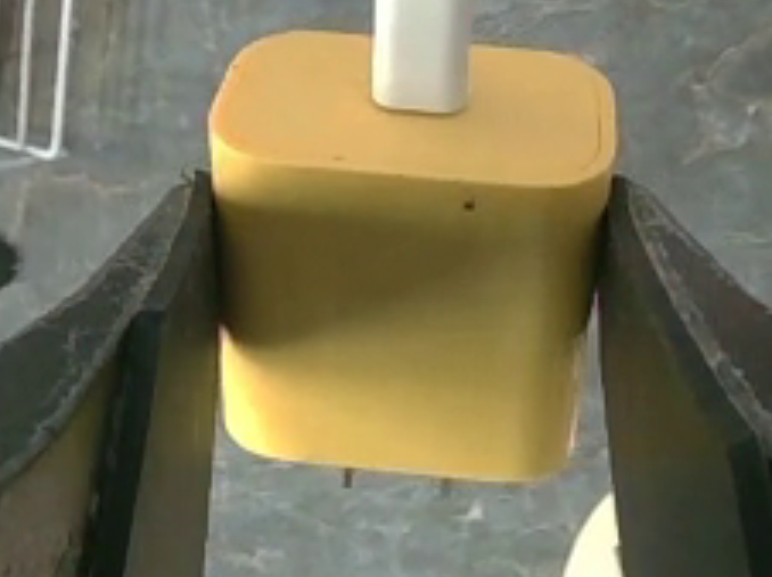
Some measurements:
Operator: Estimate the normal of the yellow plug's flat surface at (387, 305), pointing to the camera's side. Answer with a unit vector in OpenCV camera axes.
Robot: (-0.12, 0.63, -0.77)
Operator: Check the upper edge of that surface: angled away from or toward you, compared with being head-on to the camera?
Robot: toward me
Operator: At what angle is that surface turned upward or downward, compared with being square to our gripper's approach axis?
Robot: upward by 22°
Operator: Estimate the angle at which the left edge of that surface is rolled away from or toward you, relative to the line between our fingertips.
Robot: away from me by 5°
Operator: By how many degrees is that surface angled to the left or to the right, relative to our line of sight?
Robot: to the left by 9°
